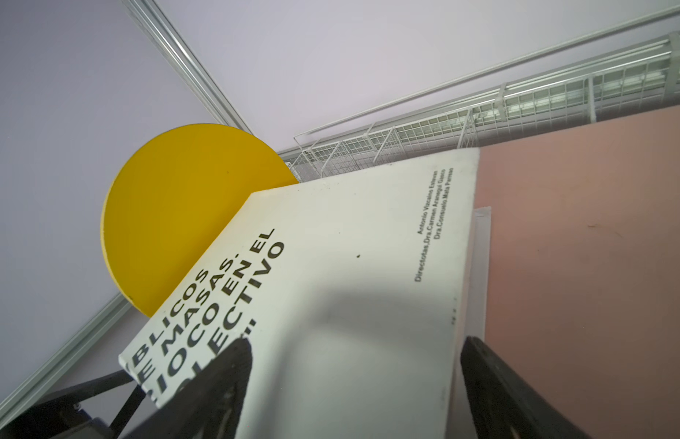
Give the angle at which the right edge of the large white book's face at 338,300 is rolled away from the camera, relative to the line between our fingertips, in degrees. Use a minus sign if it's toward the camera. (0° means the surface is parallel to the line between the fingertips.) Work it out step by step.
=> Normal (right, down, forward): (-0.52, -0.61, -0.60)
Line between the fingertips: (1.00, 0.00, -0.05)
Result: -29
